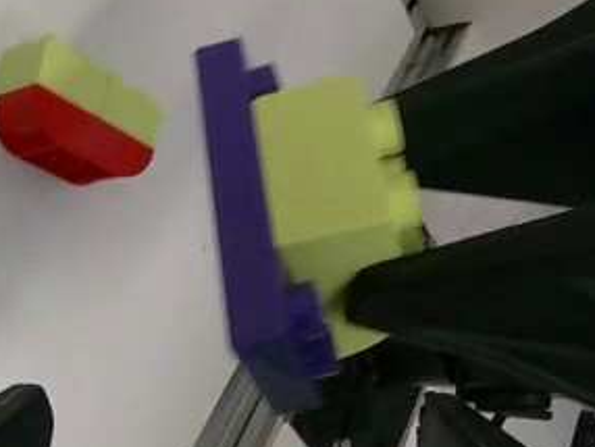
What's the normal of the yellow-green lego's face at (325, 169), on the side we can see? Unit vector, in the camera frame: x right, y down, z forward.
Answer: (-0.12, -0.48, -0.87)
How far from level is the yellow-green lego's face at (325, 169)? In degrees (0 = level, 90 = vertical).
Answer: 63 degrees.
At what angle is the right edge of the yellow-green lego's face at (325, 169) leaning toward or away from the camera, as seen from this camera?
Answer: Toward the camera by 7 degrees.
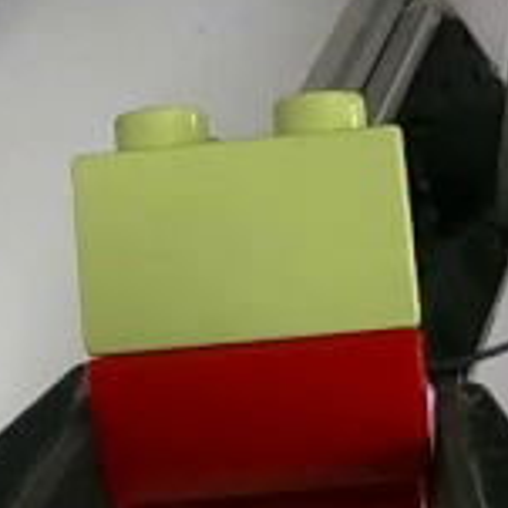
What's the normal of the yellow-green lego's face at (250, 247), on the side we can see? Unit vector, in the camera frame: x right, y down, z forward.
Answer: (-0.11, -0.04, -0.99)
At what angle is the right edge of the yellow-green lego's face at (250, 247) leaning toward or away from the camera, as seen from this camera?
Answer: Toward the camera by 6 degrees.
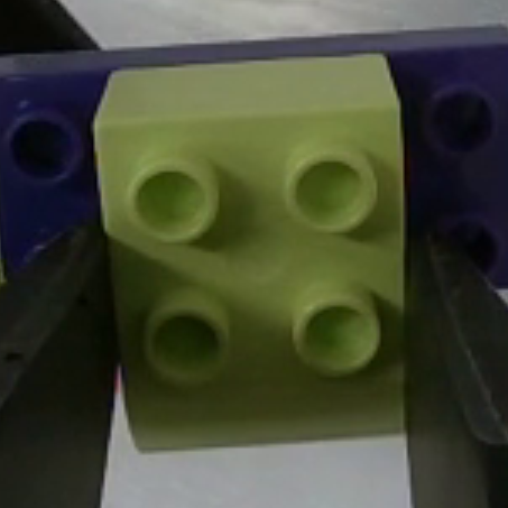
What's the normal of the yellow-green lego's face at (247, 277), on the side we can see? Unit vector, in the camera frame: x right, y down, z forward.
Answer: (0.01, 0.44, -0.90)
